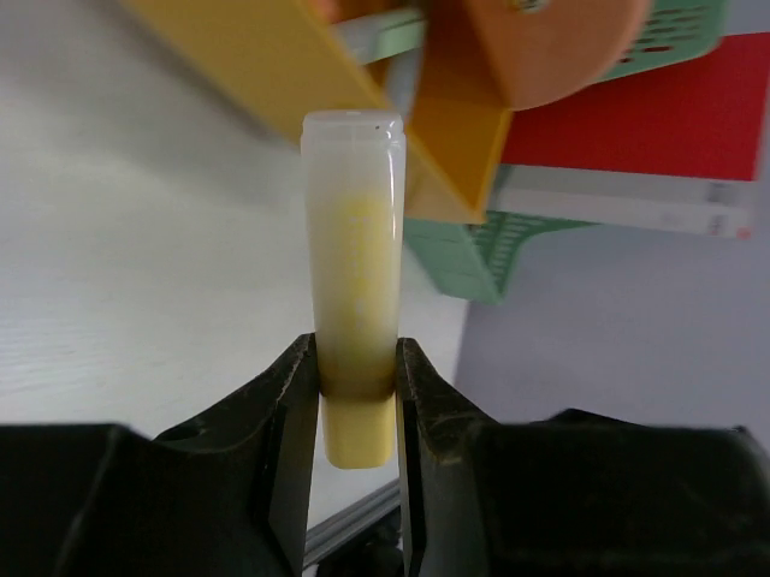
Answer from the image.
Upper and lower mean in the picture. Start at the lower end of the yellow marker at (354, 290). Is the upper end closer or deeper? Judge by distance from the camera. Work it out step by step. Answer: Ends: upper (349, 111); lower (359, 469)
Axis, lower to upper (right, down, forward): [0.00, -0.91, -0.42]
Result: closer
